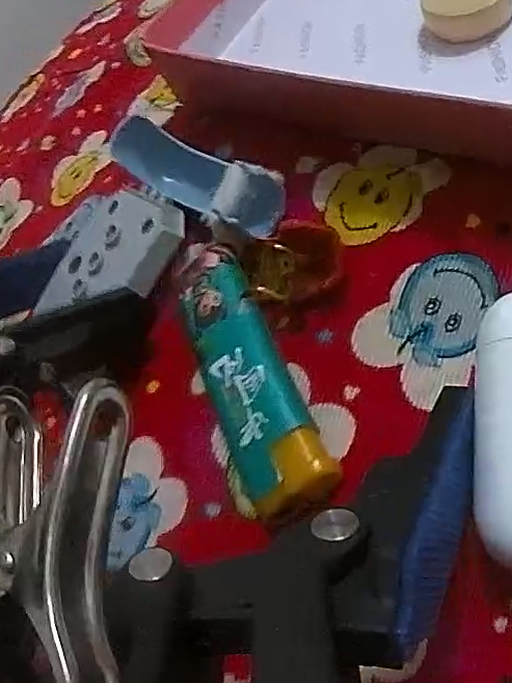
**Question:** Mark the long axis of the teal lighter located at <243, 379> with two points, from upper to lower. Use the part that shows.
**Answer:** <199, 248> and <299, 506>

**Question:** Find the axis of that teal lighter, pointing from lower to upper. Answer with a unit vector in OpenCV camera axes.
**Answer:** [-0.29, -0.73, 0.62]

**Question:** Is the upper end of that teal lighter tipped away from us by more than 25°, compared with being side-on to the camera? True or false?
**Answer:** True.

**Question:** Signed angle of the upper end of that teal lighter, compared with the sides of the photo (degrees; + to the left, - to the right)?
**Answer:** 21

